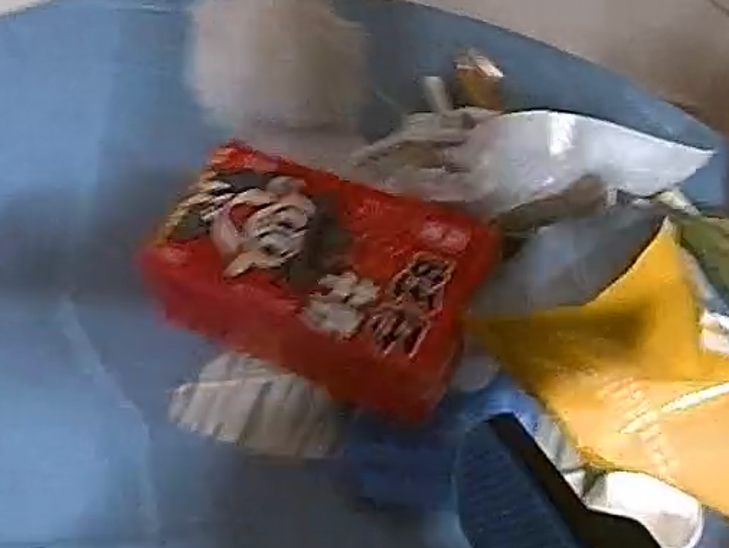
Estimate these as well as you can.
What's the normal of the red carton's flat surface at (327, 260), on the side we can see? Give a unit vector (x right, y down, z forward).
x=0.00, y=-0.53, z=-0.85
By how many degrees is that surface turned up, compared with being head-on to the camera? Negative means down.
33
